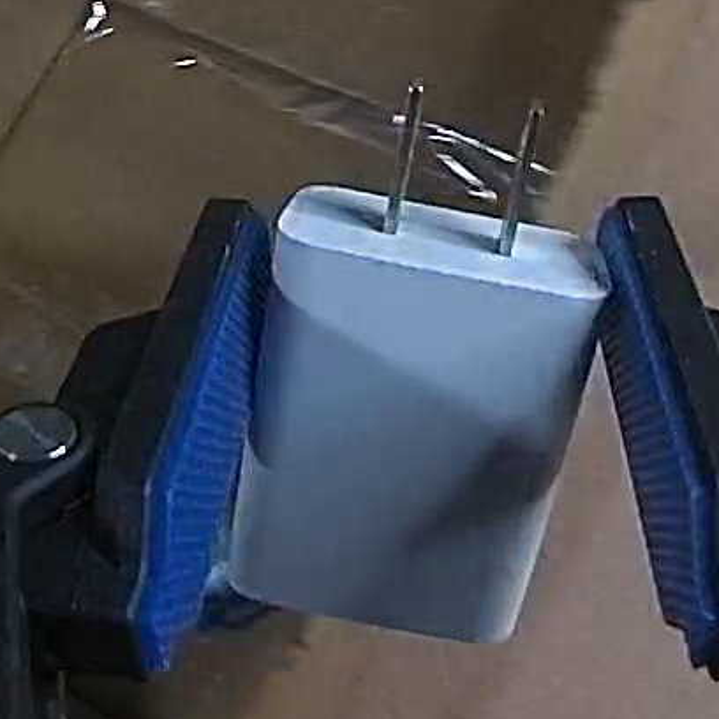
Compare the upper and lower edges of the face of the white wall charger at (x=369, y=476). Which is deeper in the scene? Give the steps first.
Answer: Normal (right, down, forward): x=-0.18, y=0.48, z=-0.86
Result: Lower.
